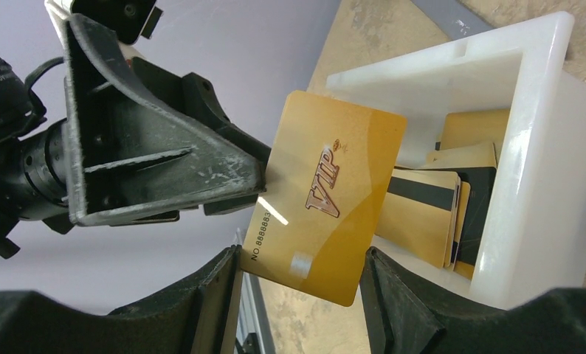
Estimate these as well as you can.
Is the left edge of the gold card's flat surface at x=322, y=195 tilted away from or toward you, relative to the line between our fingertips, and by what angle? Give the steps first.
Normal (right, down, forward): x=-0.11, y=-0.02, z=-0.99
Line between the fingertips: x=1.00, y=0.00, z=-0.04
Result: Away by 4°
